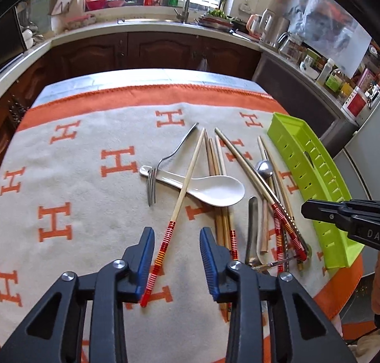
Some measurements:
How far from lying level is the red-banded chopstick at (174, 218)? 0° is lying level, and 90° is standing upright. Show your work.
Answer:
Ends: lower (142, 306); upper (204, 128)
Axis, upper to lower (right, down, forward): x=-0.25, y=0.77, z=-0.59
Up: x=0.22, y=-0.54, z=-0.82
Result: 1 deg
